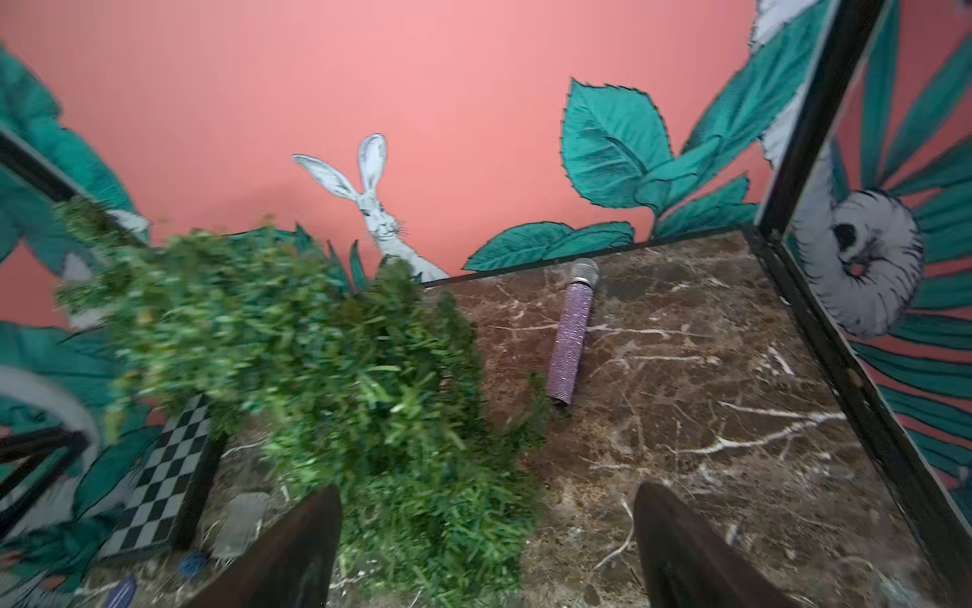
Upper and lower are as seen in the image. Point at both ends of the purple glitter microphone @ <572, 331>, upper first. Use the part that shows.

<587, 259> and <556, 404>

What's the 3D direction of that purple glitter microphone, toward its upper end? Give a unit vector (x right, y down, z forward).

(0.31, -0.82, 0.49)

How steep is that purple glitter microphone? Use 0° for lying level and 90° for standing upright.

4°

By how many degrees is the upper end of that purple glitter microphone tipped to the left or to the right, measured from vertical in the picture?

12° to the right

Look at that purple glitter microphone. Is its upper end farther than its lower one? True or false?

True

